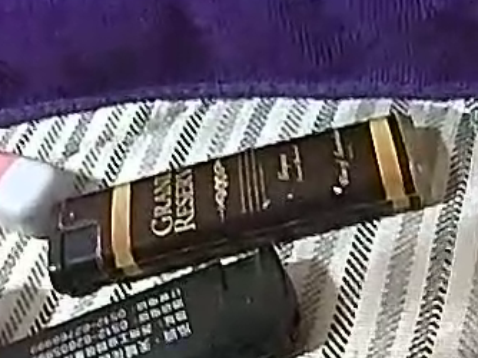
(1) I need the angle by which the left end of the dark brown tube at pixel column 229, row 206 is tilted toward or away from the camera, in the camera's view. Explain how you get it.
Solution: Ends: left column 45, row 260; right column 415, row 157
Axis, right to left (right, down, forward): [-0.96, 0.26, 0.11]
Result: away by 8 degrees
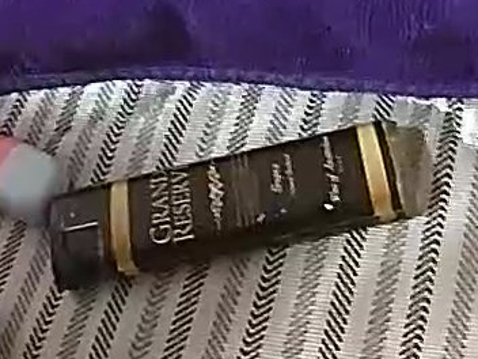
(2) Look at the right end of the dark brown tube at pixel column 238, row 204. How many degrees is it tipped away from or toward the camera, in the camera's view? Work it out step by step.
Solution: Ends: right column 427, row 158; left column 49, row 250
Axis, left to right (right, down, forward): [0.97, -0.24, -0.11]
Result: toward by 7 degrees
